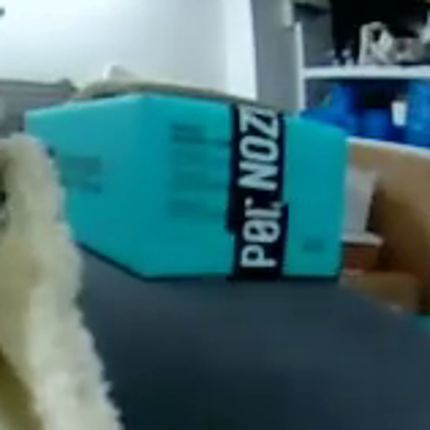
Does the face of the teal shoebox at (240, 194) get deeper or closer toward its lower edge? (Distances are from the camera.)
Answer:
deeper
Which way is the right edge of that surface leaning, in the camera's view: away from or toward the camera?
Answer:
away
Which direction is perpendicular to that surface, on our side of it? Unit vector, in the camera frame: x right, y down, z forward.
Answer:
[0.54, 0.15, -0.83]
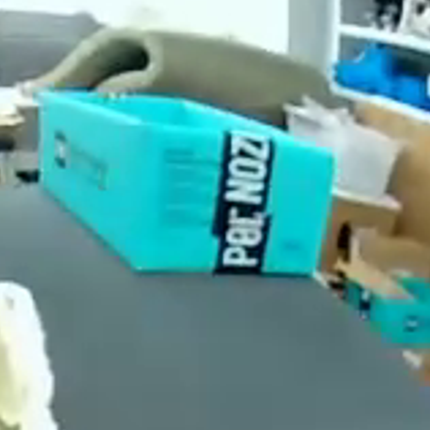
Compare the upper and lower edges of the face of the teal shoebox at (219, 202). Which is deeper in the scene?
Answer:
lower
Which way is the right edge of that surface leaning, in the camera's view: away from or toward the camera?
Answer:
away
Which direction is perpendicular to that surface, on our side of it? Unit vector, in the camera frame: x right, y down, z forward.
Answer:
[0.49, 0.30, -0.82]
